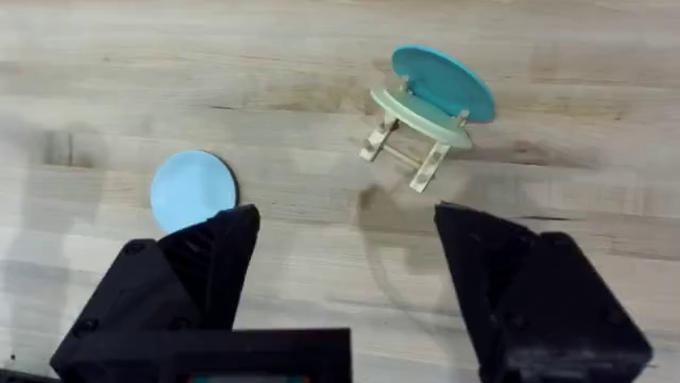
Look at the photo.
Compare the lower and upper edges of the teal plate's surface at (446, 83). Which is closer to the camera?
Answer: upper
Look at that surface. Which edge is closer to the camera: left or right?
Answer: right
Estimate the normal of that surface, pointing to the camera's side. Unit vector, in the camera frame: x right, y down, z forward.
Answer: [-0.56, 0.82, -0.12]
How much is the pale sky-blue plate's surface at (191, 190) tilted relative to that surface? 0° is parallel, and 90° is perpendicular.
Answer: 77 degrees
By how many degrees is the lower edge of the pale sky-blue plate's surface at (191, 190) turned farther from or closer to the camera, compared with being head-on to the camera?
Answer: farther by 1 degree
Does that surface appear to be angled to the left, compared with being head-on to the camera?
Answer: yes
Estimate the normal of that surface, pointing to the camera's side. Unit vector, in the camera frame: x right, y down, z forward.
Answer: [-0.18, 0.01, -0.98]
